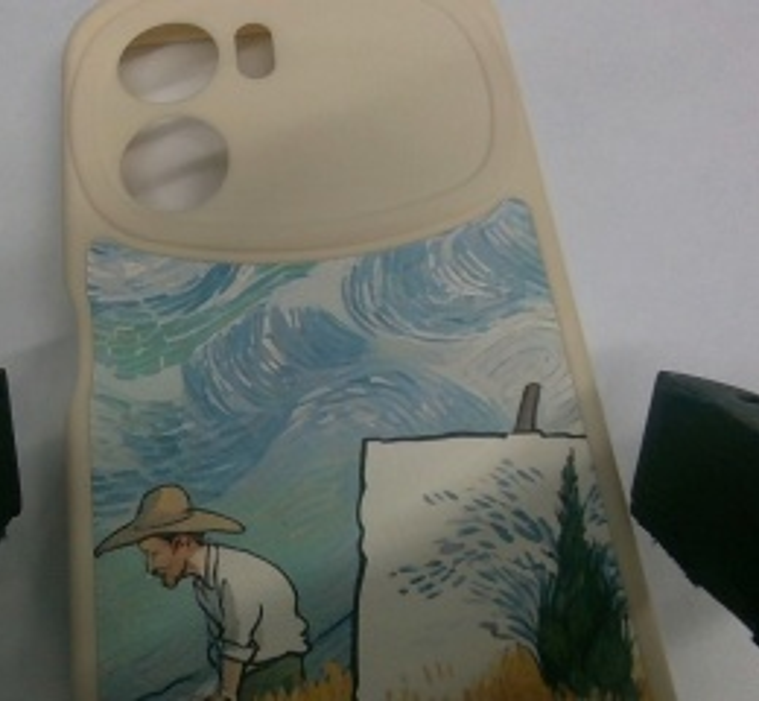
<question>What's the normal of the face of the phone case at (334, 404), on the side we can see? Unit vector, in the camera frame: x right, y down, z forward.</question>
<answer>[0.12, -0.32, -0.94]</answer>
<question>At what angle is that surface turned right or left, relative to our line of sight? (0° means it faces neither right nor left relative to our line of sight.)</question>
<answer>right by 3 degrees</answer>
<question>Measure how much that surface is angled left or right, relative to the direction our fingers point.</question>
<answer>left by 3 degrees</answer>
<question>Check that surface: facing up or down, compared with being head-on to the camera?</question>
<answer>up</answer>
